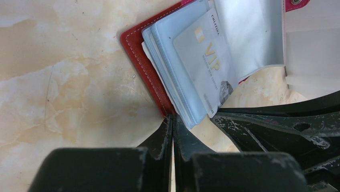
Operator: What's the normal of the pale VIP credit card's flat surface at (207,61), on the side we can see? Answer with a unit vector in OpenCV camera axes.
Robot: (0.59, 0.18, -0.78)
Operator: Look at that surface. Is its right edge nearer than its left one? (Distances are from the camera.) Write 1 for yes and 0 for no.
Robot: 0
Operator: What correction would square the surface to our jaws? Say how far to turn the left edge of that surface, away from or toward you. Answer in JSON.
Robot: {"turn": "away", "degrees": 37}
